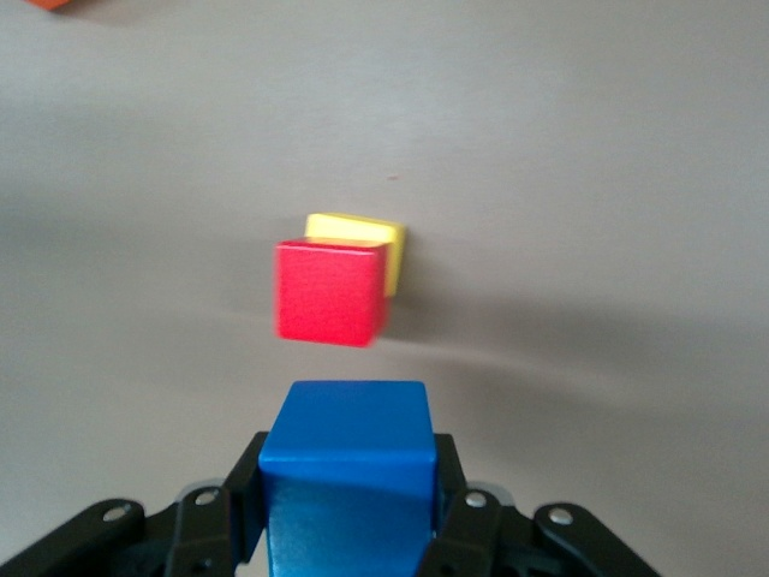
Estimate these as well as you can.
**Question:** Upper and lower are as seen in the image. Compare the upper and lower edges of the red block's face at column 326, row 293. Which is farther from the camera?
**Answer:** the lower edge

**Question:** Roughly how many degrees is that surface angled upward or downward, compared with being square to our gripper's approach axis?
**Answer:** downward by 5 degrees

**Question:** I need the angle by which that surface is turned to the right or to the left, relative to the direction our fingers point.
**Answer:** to the left by 11 degrees

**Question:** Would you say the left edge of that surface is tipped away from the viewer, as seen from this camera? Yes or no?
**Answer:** yes

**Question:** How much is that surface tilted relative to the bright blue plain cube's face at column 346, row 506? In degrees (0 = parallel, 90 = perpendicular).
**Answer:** 10 degrees

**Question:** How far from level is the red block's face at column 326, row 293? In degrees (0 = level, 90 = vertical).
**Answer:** 2 degrees

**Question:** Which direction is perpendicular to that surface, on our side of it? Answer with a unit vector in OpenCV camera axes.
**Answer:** x=-0.18, y=0.20, z=-0.96

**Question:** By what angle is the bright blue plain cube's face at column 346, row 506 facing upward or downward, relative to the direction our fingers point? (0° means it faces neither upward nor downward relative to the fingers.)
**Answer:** downward by 3 degrees

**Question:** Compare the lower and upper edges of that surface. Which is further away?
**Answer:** the lower edge

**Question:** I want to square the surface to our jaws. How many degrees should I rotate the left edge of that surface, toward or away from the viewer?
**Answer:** turn it toward the viewer by 1 degree

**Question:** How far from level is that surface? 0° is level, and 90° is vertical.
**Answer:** 9 degrees

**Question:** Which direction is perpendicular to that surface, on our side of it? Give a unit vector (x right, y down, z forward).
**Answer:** x=-0.01, y=0.17, z=-0.99

